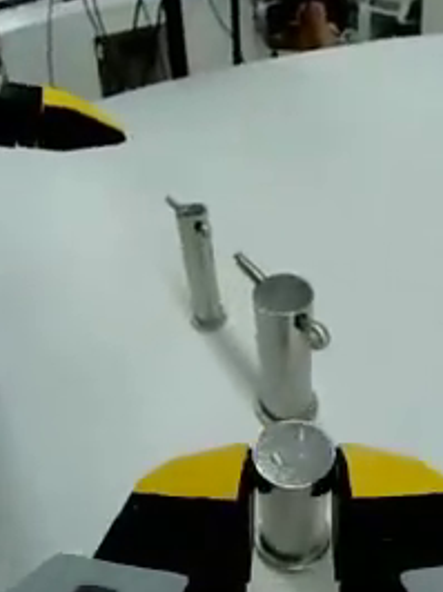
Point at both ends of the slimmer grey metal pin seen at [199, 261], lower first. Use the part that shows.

[210, 329] and [189, 193]

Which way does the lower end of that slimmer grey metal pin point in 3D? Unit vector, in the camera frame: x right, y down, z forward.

[0.10, 0.76, 0.64]

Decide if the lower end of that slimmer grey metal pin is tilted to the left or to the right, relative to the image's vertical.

To the right.

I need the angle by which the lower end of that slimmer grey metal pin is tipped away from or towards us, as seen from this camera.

36° away from us.

